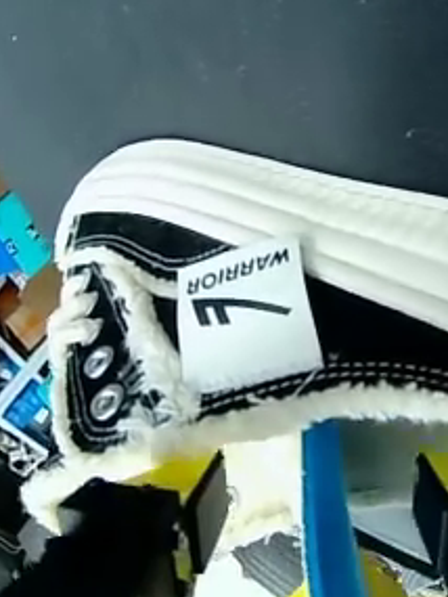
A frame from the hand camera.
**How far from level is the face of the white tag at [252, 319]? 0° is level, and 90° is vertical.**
71°

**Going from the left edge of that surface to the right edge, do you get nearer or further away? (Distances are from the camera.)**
nearer

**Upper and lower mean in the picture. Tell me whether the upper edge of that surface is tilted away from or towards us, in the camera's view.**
away from us

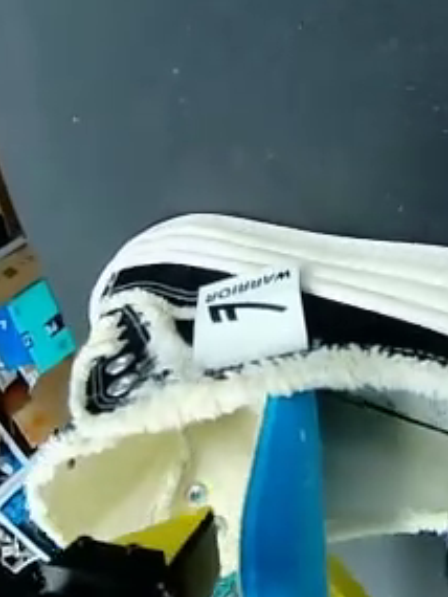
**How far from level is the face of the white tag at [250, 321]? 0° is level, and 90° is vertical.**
71°

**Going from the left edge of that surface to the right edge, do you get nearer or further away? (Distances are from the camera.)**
nearer

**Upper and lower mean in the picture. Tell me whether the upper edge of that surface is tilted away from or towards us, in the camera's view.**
away from us

